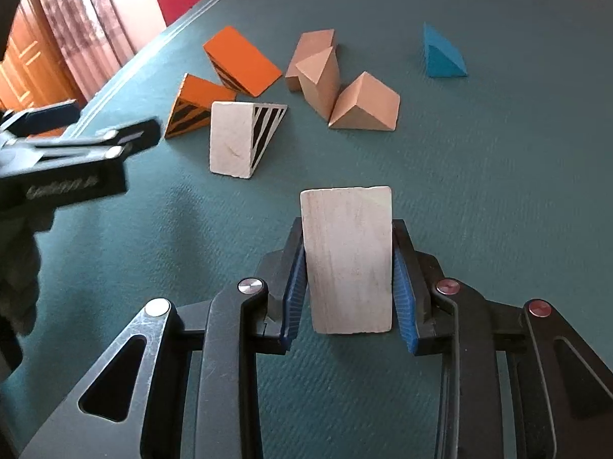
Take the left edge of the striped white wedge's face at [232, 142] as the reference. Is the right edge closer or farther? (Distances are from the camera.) Closer
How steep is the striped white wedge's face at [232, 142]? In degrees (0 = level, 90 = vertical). 45°
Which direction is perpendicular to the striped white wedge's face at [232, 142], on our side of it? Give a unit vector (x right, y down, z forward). [-0.41, 0.32, -0.86]
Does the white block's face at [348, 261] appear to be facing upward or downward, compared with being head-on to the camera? Downward
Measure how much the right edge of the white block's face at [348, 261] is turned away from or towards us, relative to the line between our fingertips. 4° towards us
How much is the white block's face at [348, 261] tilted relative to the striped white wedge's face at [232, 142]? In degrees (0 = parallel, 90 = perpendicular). 14°
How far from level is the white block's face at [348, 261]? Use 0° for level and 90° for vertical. 44°
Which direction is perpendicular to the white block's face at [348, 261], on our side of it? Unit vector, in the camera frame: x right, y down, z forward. [-0.18, 0.31, -0.93]
